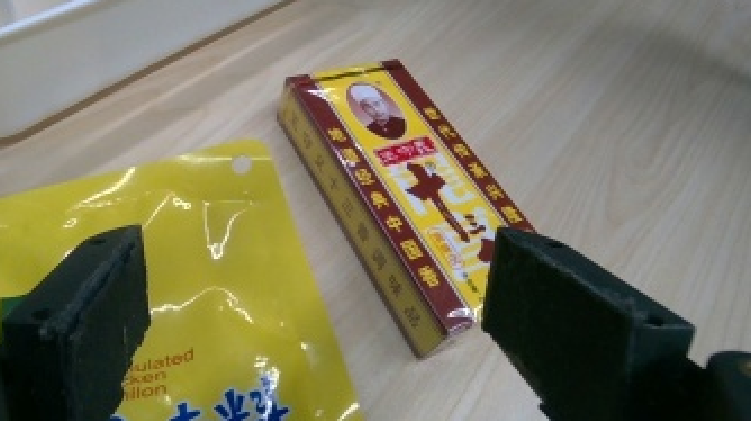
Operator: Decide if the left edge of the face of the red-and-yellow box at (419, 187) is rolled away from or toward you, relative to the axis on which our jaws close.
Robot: toward me
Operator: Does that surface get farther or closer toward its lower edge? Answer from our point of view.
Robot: closer
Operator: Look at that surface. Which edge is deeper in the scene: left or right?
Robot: the right edge
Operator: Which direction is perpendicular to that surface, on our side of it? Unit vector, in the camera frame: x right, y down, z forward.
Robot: (0.33, -0.57, -0.75)
